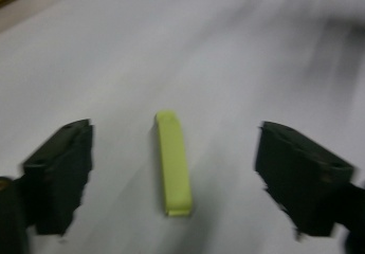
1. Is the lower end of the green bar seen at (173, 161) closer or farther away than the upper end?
closer
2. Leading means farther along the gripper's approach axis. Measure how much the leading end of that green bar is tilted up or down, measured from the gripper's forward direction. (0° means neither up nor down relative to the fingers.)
42° up
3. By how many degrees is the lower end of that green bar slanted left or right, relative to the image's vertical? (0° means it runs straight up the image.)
8° right
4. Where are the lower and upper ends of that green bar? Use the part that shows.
(180, 216) and (166, 109)
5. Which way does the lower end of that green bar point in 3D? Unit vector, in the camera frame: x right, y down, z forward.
[0.14, 0.86, -0.50]
